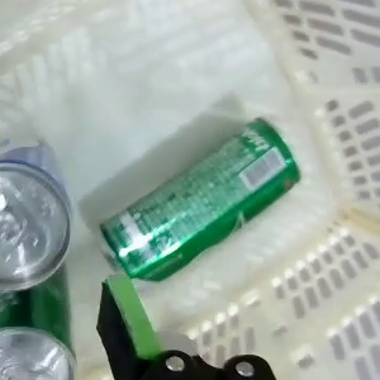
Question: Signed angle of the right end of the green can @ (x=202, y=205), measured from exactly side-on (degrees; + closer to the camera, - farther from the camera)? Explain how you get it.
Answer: Ends: right (x=286, y=144); left (x=114, y=262)
Axis, left to right (right, down, forward): x=0.83, y=-0.54, z=0.12
Result: -7

